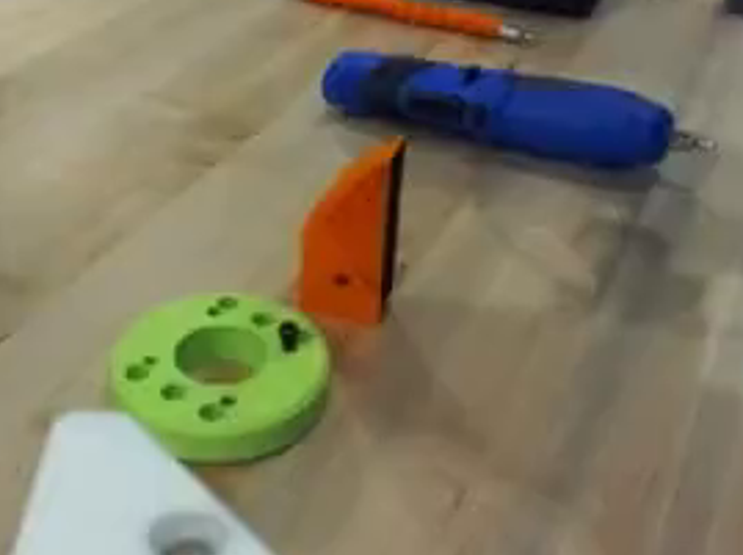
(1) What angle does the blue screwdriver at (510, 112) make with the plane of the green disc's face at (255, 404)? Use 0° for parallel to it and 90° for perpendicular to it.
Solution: 1°
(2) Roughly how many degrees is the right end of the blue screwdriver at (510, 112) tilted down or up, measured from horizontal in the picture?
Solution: 10° down
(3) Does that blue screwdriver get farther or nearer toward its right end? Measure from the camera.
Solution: nearer
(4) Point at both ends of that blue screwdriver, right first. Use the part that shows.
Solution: (708, 148) and (324, 78)
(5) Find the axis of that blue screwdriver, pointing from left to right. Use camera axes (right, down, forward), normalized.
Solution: [0.93, 0.23, -0.29]
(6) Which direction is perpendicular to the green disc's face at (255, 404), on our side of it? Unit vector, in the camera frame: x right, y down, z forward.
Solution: [0.04, -0.80, -0.60]
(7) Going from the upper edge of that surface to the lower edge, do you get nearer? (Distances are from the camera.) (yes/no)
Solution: yes
